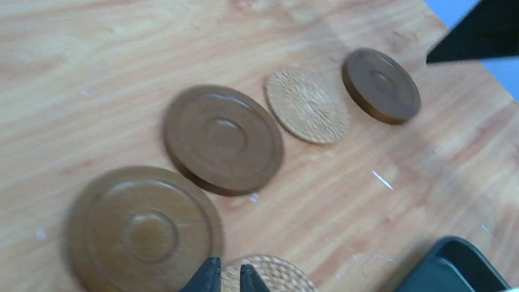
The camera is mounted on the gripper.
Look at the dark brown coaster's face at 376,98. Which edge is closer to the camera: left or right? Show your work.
Normal (right, down, forward): x=0.42, y=-0.55, z=-0.72
Result: left
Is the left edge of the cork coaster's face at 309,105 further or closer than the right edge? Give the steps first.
Normal (right, down, forward): x=0.38, y=-0.58, z=-0.72
Result: closer
